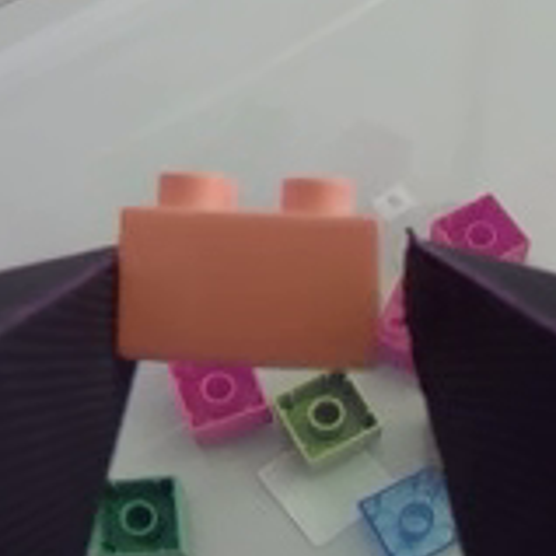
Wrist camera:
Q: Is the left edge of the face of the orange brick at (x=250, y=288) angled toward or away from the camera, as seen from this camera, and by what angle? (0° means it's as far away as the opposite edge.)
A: 3 deg toward
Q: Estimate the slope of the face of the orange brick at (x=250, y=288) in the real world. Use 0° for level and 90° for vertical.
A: 36 deg
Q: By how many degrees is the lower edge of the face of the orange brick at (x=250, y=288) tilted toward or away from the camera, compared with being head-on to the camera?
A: 6 deg away
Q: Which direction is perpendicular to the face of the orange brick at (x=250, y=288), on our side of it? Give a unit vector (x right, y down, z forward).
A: x=0.08, y=0.09, z=-0.99
